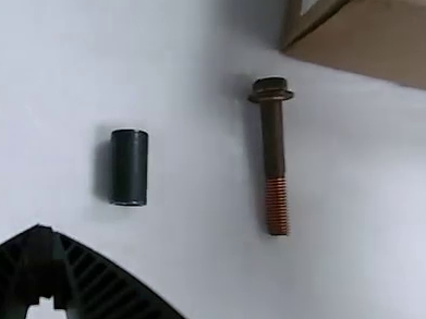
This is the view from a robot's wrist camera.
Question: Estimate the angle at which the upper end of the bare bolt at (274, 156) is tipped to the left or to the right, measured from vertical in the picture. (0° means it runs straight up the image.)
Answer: Left by 3 degrees.

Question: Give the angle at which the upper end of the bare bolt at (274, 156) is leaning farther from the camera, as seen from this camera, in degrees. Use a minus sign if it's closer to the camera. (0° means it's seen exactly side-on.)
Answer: 8

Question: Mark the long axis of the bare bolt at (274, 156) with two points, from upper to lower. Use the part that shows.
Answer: (270, 77) and (278, 235)

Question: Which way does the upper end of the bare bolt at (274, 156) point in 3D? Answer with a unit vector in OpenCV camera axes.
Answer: (-0.04, -0.99, 0.13)

